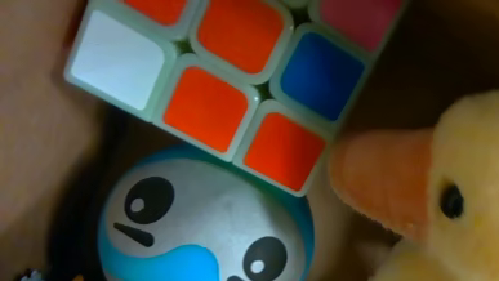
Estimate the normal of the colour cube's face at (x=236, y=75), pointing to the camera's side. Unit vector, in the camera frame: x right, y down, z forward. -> (-0.21, 0.13, -0.97)
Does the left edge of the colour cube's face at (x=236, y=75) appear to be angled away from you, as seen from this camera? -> Yes
